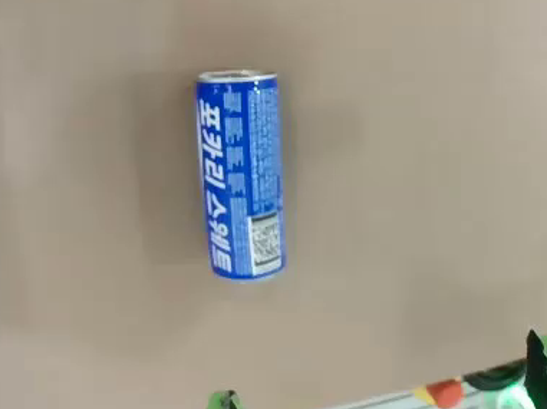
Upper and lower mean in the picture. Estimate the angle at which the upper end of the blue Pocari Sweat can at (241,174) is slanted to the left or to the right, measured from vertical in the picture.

To the left by 3°.

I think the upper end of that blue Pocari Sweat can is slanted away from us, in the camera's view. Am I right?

No.

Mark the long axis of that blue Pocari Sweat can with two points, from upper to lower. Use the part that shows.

(237,70) and (247,279)

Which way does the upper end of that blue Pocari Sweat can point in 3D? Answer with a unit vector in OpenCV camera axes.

x=-0.03, y=-0.95, z=-0.32

